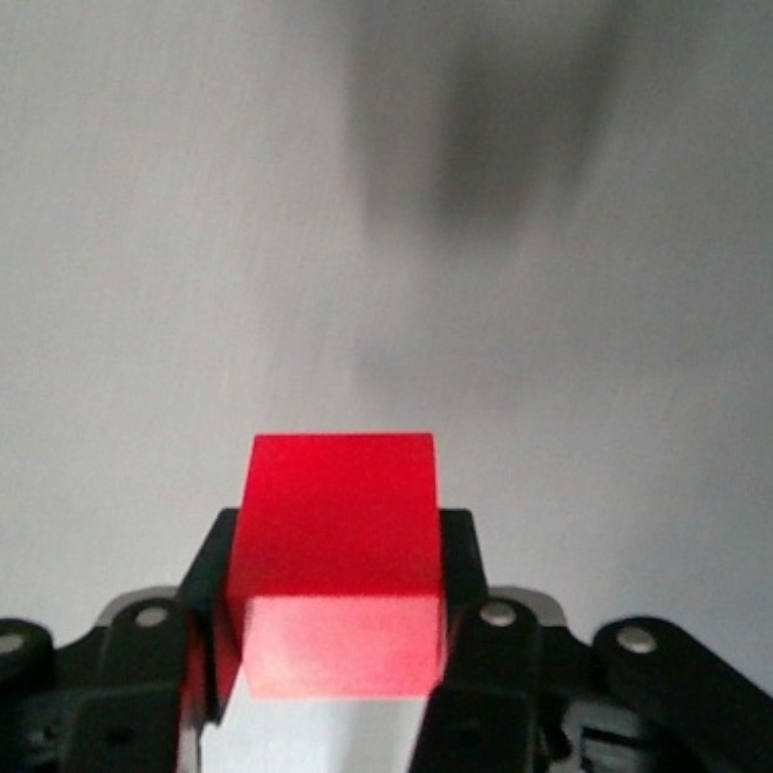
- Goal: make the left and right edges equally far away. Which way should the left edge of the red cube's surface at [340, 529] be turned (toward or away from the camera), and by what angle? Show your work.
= Normal (right, down, forward): [0.00, -0.69, -0.72]
Result: turn it 3° toward the camera
